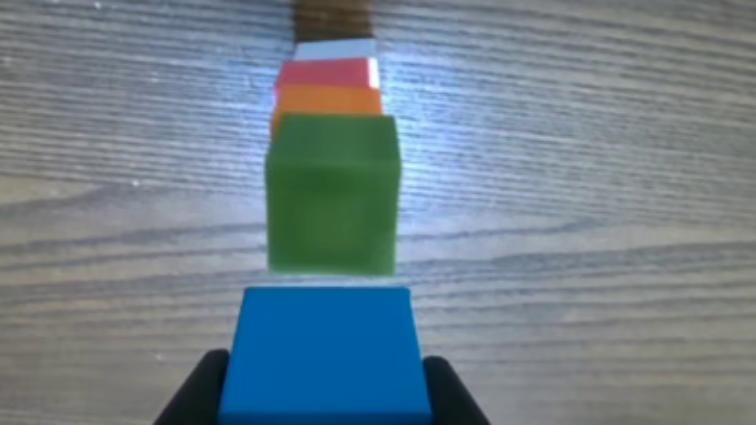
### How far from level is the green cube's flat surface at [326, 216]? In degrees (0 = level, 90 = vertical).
3°.

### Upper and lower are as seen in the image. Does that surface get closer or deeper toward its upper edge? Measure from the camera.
Closer.

